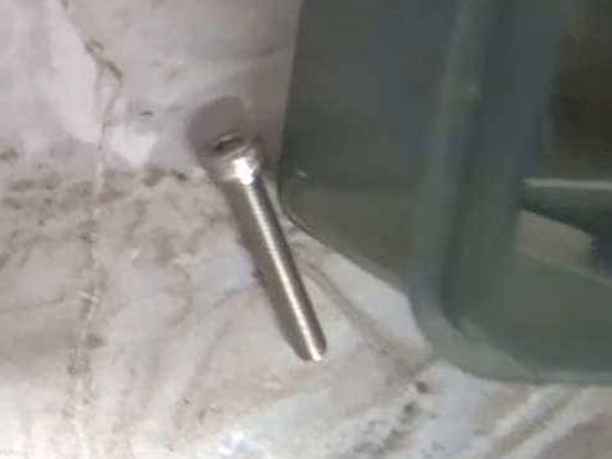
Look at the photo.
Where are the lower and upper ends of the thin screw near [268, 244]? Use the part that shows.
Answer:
[314, 361] and [224, 133]
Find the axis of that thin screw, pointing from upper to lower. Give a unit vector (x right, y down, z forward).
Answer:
x=0.31, y=0.86, z=0.41
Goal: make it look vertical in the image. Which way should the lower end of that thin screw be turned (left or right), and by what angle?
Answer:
Turn it 21° left
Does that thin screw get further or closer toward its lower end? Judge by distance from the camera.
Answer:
Further
